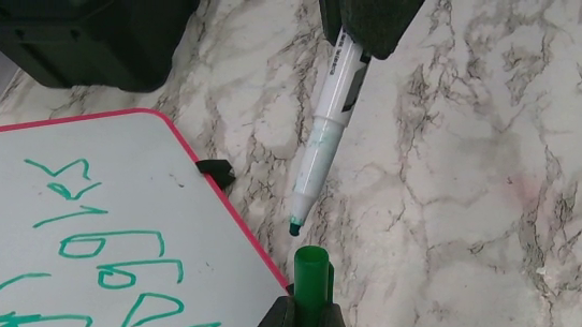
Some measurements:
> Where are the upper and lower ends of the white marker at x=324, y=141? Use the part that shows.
x=360, y=35 and x=292, y=235
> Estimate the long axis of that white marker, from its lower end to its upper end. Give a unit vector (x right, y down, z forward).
x=0.32, y=-0.94, z=-0.10
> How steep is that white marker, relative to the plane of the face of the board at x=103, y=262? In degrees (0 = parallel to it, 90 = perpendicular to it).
58°
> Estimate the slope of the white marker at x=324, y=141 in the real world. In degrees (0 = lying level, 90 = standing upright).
32°
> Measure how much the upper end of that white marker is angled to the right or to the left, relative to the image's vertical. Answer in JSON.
{"direction": "right", "degrees": 19}
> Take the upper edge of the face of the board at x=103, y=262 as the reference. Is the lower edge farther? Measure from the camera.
No
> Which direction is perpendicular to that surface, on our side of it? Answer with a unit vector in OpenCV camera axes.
x=0.22, y=-0.76, z=-0.62
